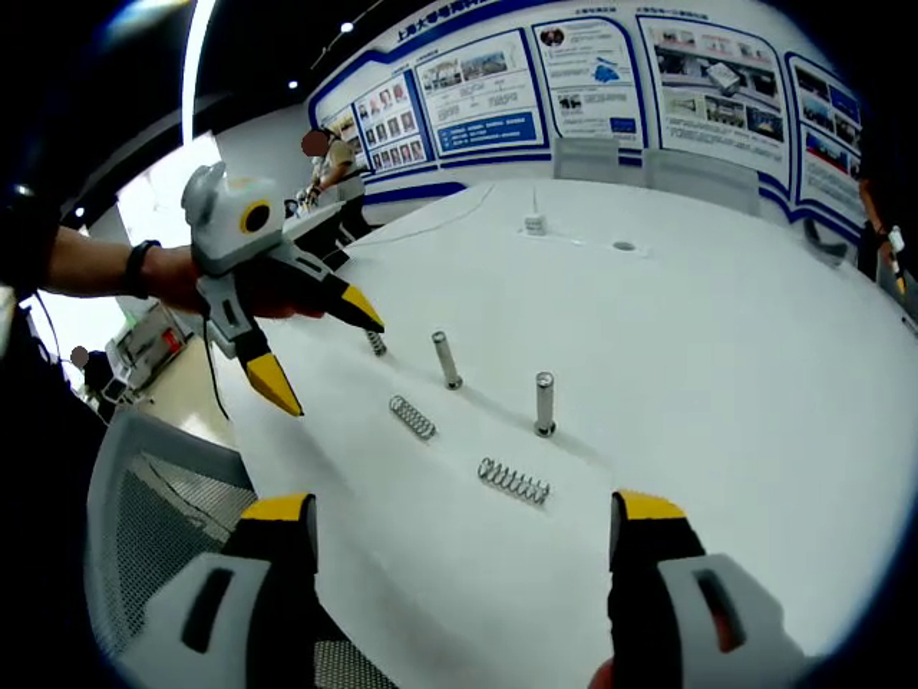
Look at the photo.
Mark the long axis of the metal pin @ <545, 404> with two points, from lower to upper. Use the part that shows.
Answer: <544, 437> and <544, 372>
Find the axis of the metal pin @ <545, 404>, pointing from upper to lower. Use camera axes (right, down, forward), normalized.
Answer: x=0.21, y=0.75, z=0.62
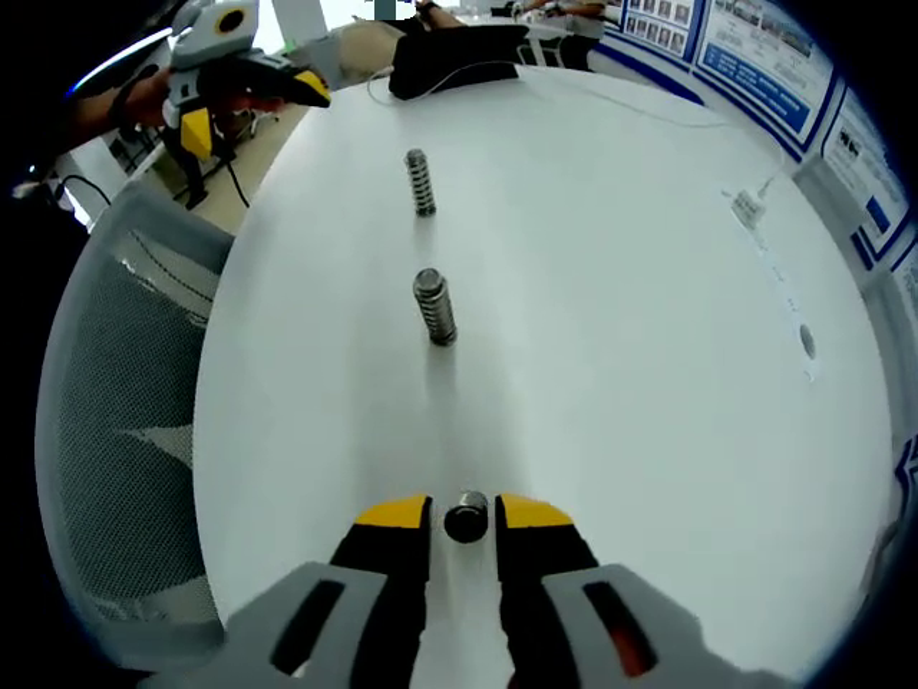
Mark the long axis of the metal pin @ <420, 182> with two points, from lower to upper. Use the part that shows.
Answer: <427, 216> and <413, 149>
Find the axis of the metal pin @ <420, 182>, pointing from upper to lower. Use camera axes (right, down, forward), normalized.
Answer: x=0.07, y=0.37, z=0.93
